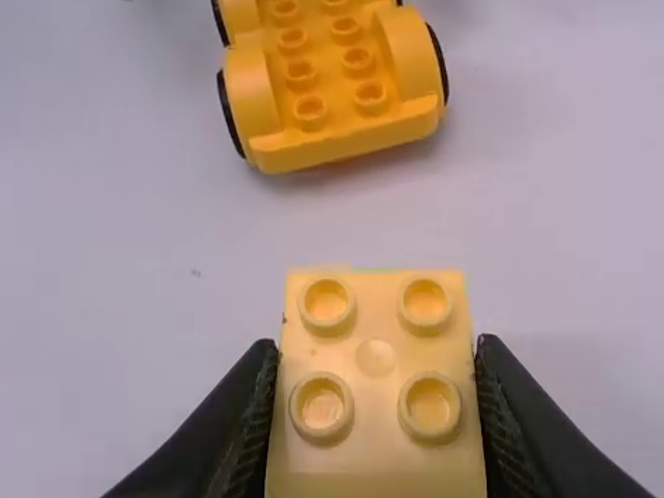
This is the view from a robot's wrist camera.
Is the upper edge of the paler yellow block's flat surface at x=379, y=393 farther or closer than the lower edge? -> Farther.
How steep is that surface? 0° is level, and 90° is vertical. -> 5 deg.
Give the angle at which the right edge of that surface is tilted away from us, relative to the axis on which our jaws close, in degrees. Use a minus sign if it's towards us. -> 0
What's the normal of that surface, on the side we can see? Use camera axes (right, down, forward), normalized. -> x=-0.08, y=-0.50, z=-0.86
